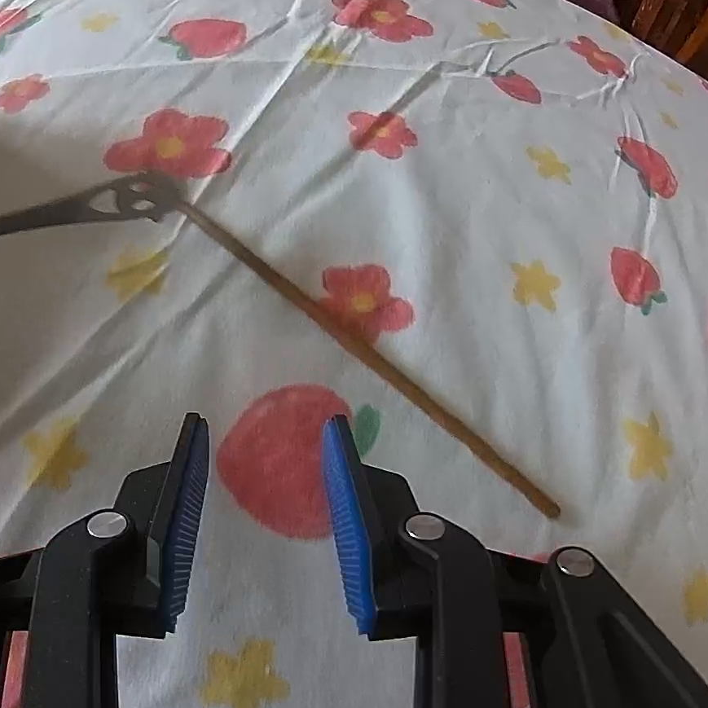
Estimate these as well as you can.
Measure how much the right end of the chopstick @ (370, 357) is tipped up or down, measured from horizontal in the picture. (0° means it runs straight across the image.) 39° down.
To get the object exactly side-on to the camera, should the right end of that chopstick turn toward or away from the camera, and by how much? Turn it 7° away from the camera.
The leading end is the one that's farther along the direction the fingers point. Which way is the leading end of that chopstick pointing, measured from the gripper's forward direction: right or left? Left.
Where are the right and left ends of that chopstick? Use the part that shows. (560, 515) and (174, 200)
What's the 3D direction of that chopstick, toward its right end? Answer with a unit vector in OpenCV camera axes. x=0.77, y=0.63, z=-0.12
